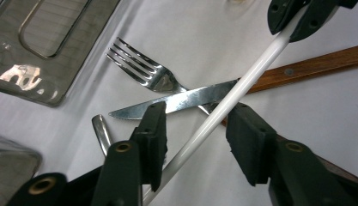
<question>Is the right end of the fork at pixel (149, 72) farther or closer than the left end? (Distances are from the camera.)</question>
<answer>Closer</answer>
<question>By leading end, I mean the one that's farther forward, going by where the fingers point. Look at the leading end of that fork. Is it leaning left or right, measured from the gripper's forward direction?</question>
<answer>Left</answer>
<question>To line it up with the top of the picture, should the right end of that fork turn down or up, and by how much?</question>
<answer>Turn it 29° up</answer>
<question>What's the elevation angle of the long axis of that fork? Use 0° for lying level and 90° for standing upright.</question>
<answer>2°</answer>
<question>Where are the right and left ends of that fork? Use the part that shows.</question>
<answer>(187, 93) and (108, 49)</answer>
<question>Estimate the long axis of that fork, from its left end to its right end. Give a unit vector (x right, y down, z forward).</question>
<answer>x=0.82, y=0.48, z=-0.31</answer>
